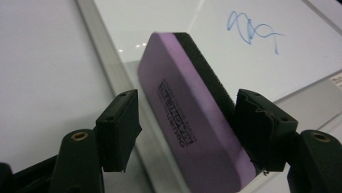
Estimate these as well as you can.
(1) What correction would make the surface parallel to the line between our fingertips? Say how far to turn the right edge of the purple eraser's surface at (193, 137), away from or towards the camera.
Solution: turn it away from the camera by 51°
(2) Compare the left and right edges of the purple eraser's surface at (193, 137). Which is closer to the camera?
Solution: right
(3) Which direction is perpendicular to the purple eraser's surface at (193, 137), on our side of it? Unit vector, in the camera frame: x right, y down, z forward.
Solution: [-0.77, 0.17, -0.61]
